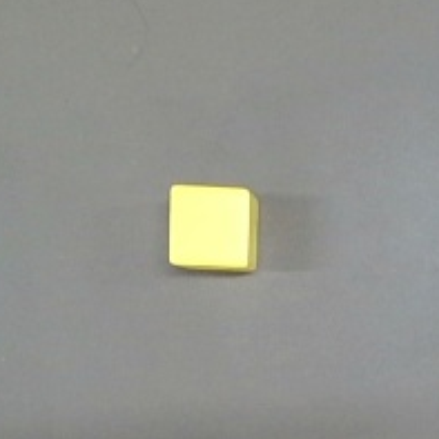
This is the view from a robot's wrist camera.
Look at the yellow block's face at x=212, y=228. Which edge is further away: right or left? Left
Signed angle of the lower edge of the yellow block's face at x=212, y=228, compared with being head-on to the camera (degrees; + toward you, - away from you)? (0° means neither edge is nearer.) 1
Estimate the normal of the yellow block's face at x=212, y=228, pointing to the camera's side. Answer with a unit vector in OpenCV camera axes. [-0.20, -0.03, -0.98]
